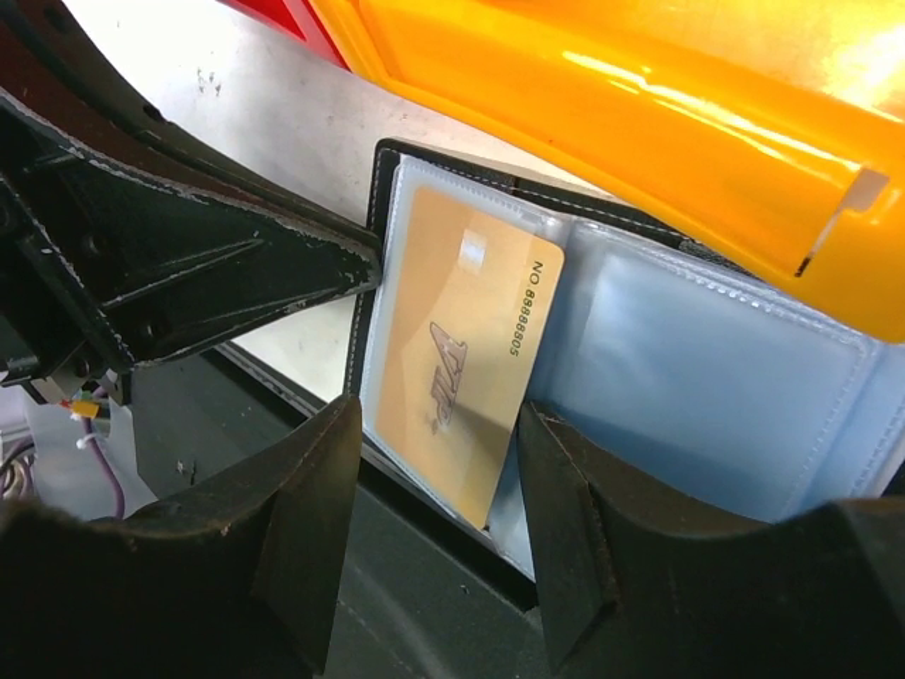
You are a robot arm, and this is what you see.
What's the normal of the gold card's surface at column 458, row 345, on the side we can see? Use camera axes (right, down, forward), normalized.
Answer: x=-0.71, y=0.16, z=-0.69
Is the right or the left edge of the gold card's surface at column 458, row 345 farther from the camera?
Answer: Left
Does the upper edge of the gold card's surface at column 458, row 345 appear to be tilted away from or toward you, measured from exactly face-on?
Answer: Toward
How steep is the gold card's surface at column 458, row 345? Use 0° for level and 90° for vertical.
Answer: 3 deg
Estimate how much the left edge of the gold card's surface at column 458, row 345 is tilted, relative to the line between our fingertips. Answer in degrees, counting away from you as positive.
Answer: 46
